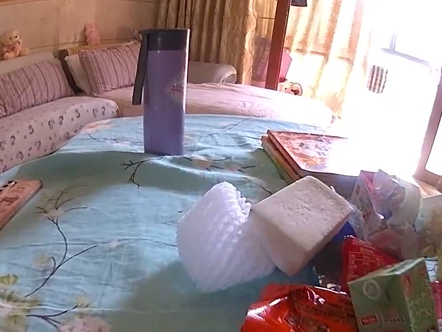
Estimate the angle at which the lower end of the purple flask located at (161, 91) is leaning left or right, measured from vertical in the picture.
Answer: right by 1°
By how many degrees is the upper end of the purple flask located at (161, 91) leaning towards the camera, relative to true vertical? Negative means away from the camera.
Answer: -1
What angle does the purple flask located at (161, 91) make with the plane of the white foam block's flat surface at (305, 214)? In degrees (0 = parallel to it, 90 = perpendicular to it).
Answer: 75°
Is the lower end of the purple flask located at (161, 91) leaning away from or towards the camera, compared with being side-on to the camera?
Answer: away
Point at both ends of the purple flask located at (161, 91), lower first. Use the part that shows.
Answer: (164, 156) and (162, 28)
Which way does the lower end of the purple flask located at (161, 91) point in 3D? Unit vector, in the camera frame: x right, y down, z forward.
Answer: (-0.02, 0.93, 0.38)
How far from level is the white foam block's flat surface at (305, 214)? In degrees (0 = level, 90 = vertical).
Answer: 13°
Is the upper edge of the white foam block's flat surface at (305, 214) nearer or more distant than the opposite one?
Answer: more distant
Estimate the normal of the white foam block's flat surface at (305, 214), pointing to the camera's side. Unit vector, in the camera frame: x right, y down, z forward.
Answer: (0.17, -0.82, -0.55)
